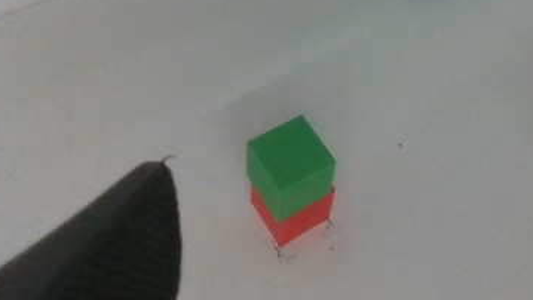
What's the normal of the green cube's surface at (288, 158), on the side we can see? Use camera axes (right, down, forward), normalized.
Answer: [-0.02, -0.48, -0.87]
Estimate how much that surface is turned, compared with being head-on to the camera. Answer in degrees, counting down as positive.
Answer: -28
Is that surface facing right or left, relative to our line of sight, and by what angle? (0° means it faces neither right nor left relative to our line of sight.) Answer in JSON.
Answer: {"direction": "none", "degrees": 0}
